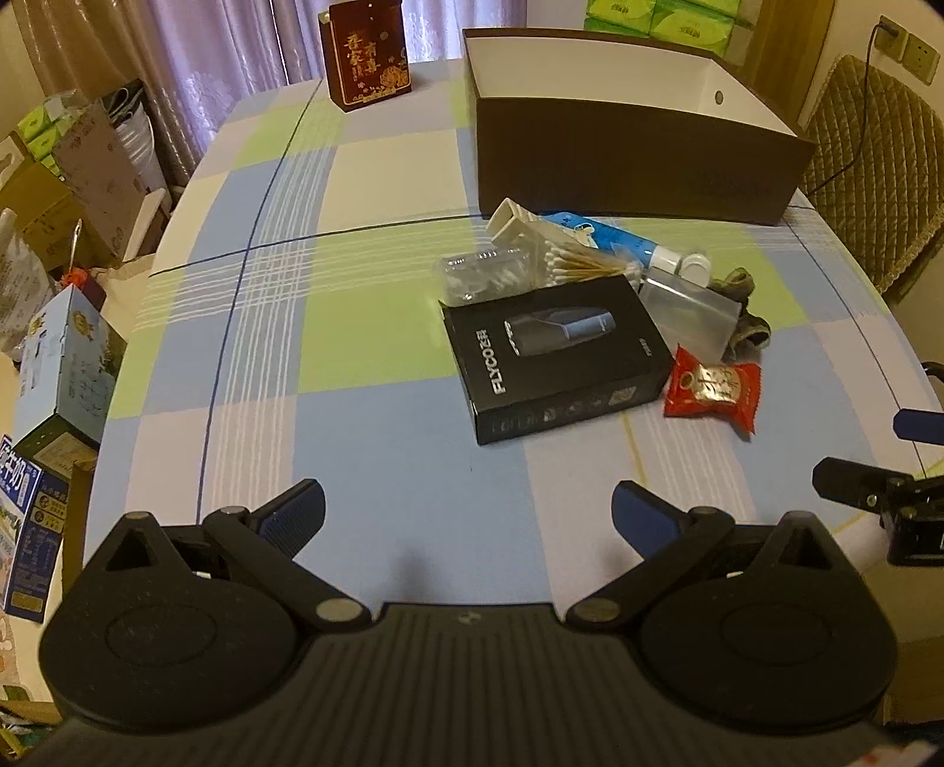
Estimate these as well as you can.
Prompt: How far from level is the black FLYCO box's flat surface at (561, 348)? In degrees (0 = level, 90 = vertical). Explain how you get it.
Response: Normal (right, down, forward): (-0.01, -0.48, -0.88)
Up: (-0.02, -0.49, -0.87)
Result: 1°

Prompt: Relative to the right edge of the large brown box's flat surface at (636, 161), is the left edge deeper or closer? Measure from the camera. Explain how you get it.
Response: Normal (right, down, forward): (0.11, 0.87, -0.49)
Result: Closer

